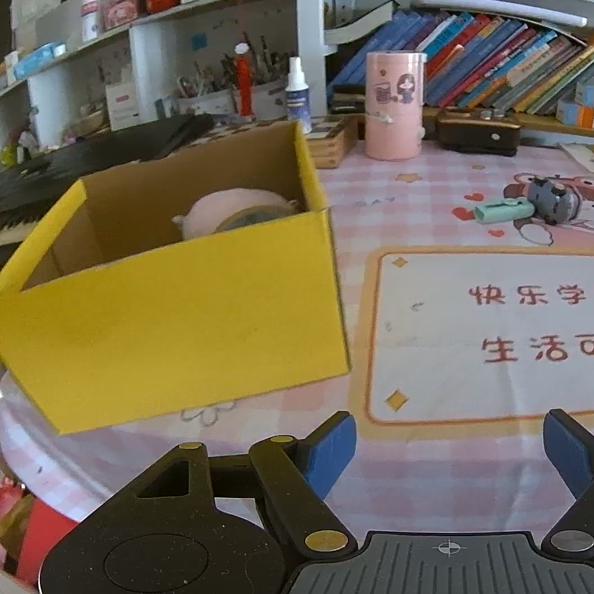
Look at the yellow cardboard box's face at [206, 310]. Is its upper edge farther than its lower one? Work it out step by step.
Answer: Normal (right, down, forward): [0.11, 0.59, -0.80]
Result: nope
